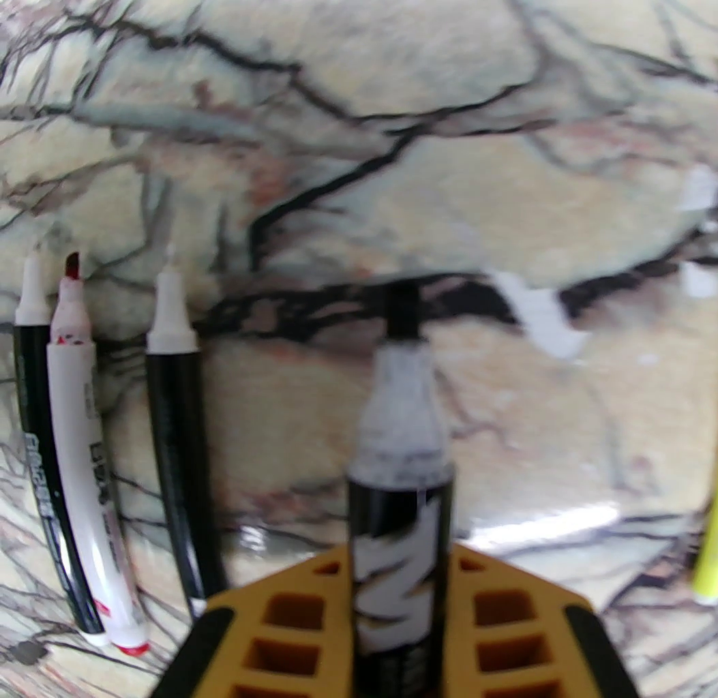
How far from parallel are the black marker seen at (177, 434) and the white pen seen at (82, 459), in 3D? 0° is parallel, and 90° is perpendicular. 2°
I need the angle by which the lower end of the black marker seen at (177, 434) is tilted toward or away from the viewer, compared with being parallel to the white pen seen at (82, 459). Toward the viewer by 2°
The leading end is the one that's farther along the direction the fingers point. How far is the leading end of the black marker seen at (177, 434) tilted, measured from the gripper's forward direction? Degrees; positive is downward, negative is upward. -63
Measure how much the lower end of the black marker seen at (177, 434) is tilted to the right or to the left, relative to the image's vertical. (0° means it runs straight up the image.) To the right by 6°
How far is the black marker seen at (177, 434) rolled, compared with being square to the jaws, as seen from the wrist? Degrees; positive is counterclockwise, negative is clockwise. 3
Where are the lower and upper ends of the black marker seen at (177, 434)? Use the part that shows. (212, 616) and (171, 247)
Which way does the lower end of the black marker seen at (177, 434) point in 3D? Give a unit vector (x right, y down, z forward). [0.04, 1.00, 0.02]
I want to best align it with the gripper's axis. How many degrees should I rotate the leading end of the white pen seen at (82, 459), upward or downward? Turn it downward by 64°
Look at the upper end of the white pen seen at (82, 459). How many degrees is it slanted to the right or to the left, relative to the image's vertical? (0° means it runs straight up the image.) To the left by 9°
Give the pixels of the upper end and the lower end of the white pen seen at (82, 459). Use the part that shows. (73, 253) and (138, 655)
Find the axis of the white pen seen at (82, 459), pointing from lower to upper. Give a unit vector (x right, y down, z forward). [-0.02, -1.00, -0.05]
